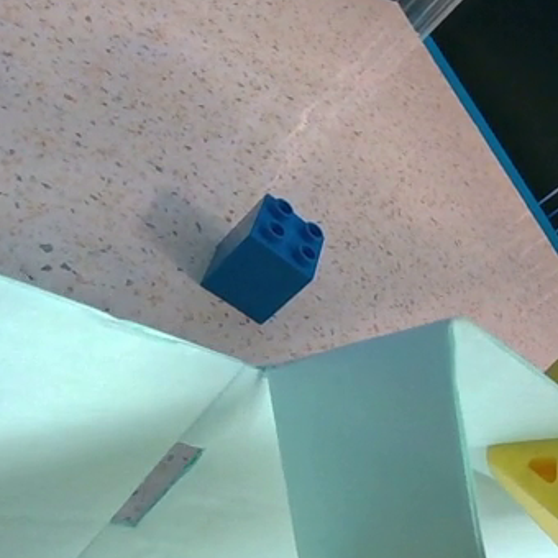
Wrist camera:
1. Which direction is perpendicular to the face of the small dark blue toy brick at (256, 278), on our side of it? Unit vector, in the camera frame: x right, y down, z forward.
(-0.21, 0.62, -0.76)
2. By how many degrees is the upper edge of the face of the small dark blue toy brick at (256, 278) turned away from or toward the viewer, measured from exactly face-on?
40° toward
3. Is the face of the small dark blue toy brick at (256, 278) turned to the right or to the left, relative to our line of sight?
Left
